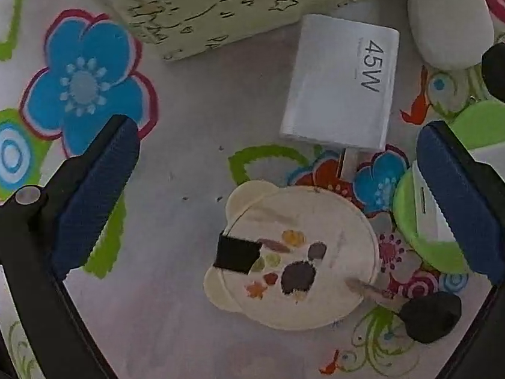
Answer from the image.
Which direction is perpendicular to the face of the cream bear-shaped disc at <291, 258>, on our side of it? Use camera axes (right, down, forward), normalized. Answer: (-0.06, 0.08, -0.99)
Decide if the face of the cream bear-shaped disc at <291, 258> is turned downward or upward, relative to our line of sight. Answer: Down
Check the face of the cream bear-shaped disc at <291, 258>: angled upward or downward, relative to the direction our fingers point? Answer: Up
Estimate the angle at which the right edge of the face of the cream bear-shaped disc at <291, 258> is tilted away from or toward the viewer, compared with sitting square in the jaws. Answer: Toward by 1 degree
